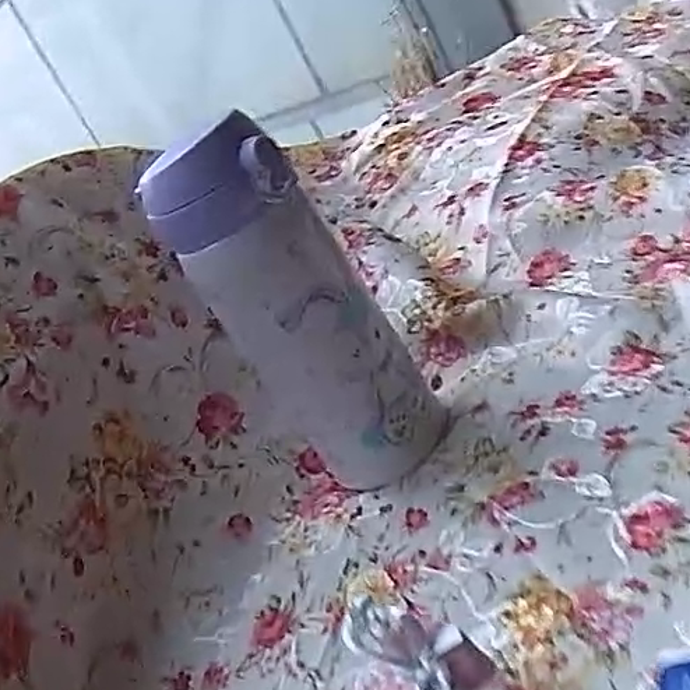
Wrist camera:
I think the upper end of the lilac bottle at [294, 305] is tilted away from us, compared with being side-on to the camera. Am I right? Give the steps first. Ends: upper [185, 137]; lower [406, 476]
Axis, lower to upper (right, down, forward): [-0.49, -0.77, -0.41]
Result: No
